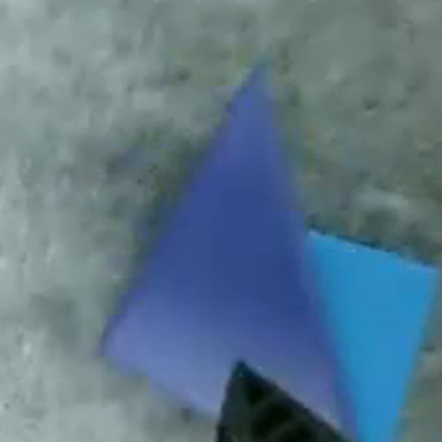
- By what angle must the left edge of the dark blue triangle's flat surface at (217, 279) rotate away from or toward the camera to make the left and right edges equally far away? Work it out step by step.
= Normal (right, down, forward): (0.04, 0.08, -1.00)
Result: turn it away from the camera by 2 degrees
